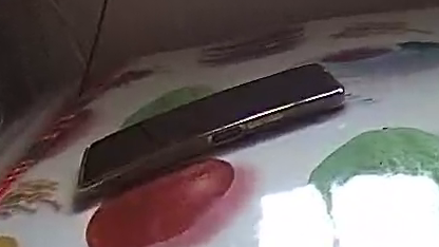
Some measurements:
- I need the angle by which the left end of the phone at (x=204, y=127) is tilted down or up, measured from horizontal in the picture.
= 21° down
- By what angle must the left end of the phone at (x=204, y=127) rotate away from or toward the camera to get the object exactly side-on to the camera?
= 0°
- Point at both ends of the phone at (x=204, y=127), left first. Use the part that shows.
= (x=71, y=186) and (x=343, y=81)
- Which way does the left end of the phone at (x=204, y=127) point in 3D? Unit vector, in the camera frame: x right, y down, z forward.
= [-0.95, 0.30, -0.03]
